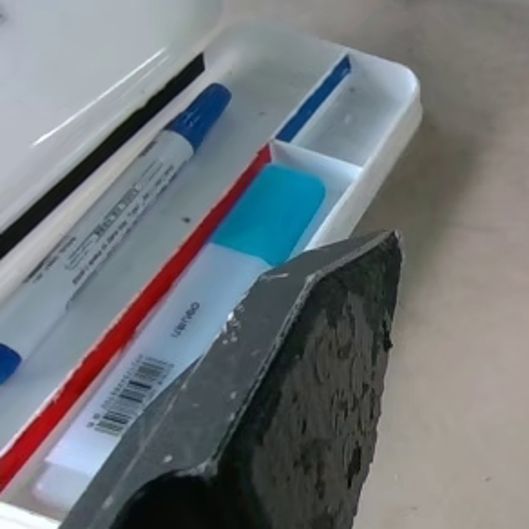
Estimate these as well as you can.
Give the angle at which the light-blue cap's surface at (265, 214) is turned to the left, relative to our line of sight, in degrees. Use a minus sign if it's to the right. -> 8
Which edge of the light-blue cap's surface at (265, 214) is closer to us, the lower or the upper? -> Lower
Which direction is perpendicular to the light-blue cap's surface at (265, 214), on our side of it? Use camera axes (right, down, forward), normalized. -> x=-0.12, y=-0.61, z=-0.78
